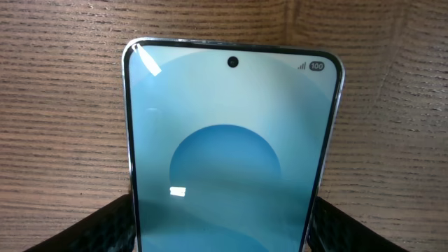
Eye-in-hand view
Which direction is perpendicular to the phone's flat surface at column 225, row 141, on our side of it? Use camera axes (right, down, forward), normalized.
(0.01, 0.30, -0.95)
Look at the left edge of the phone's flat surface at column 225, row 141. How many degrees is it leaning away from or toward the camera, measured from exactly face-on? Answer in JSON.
{"direction": "toward", "degrees": 1}
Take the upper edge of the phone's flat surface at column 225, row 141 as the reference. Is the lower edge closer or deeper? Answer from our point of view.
Deeper
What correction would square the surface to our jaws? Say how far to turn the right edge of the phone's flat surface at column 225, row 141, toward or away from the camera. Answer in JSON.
{"turn": "none", "degrees": 0}
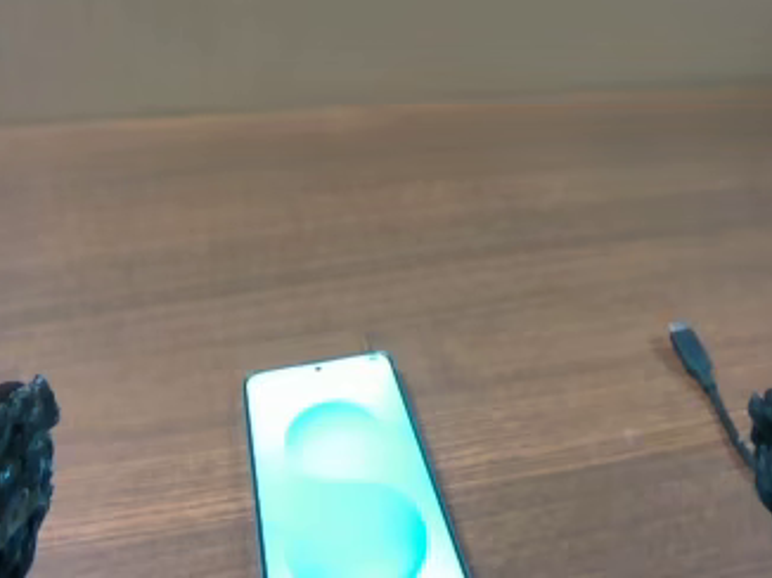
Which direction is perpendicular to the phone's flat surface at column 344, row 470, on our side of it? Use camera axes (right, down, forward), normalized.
(-0.02, -0.78, -0.62)
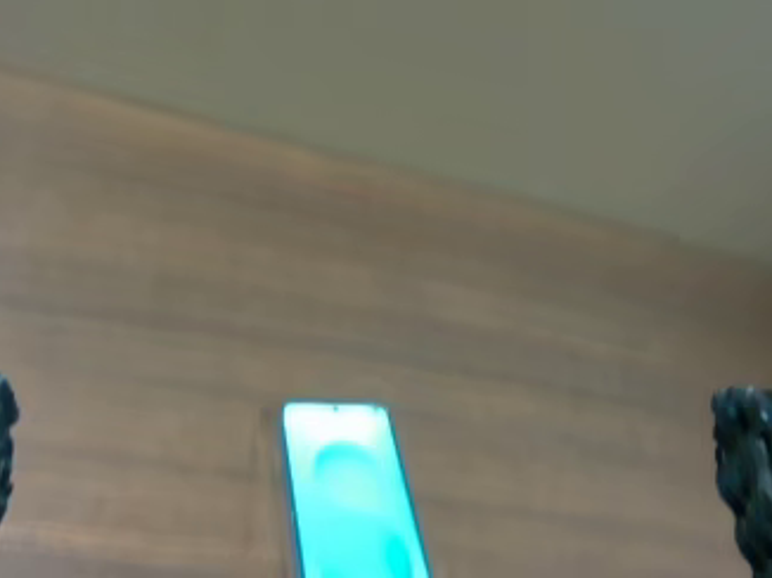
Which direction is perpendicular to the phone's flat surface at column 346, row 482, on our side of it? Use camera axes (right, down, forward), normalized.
(0.33, -0.67, -0.66)
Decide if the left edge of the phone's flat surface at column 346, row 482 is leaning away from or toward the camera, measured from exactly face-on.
Toward
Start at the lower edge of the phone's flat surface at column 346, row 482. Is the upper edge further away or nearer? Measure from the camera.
Further away
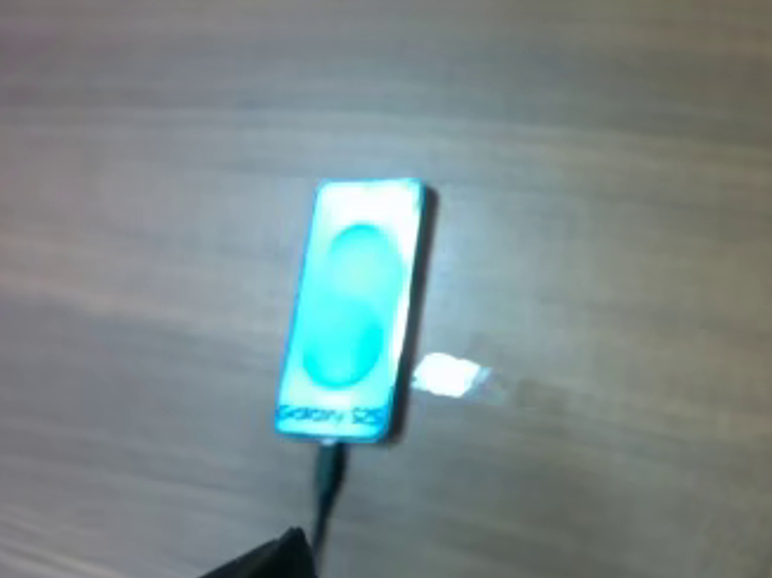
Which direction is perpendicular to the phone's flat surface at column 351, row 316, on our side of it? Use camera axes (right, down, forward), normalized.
(-0.54, -0.26, -0.80)
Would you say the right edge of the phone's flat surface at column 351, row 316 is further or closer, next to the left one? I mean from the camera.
Closer
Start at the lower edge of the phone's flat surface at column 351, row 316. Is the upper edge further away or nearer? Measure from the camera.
Further away
